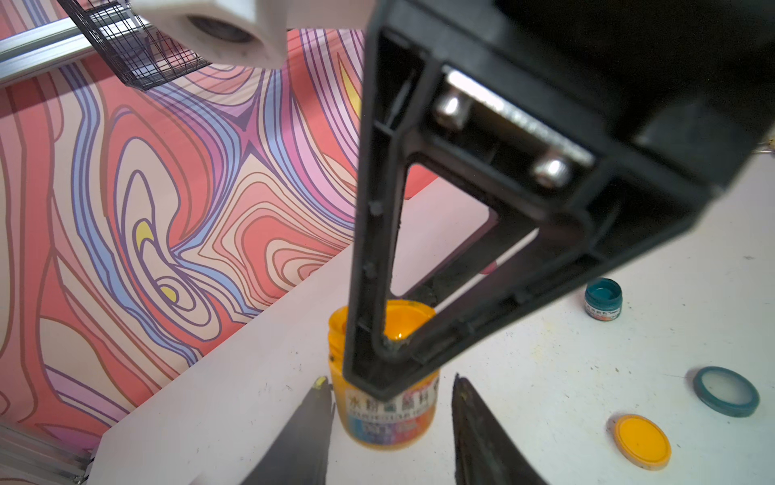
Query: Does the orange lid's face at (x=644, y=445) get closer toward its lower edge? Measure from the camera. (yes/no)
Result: yes
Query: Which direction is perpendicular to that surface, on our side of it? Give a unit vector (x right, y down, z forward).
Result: x=-0.38, y=-0.76, z=-0.52
